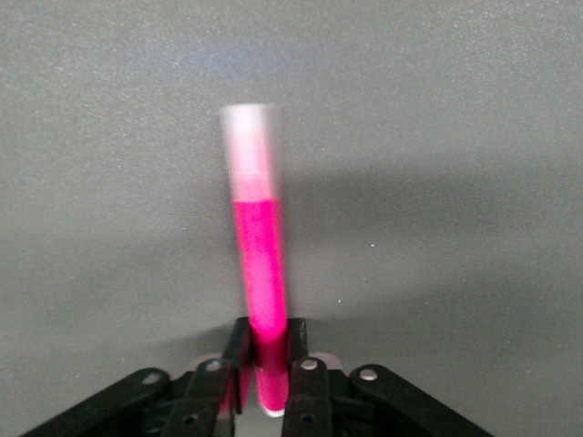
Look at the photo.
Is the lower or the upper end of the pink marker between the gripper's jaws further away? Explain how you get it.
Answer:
Ends: upper (245,104); lower (278,416)
Axis, lower to upper (right, down, forward): [-0.09, -0.99, -0.11]
Result: the lower end
